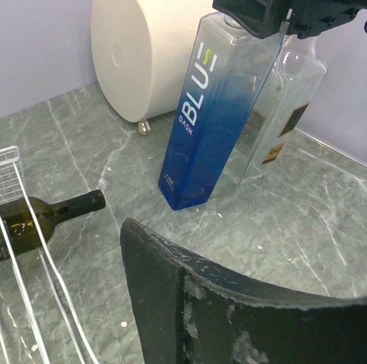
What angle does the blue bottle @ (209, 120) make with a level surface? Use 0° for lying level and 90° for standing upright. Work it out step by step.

Ends: upper (249, 15); lower (174, 209)
Axis, lower to upper (right, down, forward): x=0.24, y=-0.68, z=-0.70
Up: x=0.20, y=-0.67, z=-0.71
Result: 88 deg

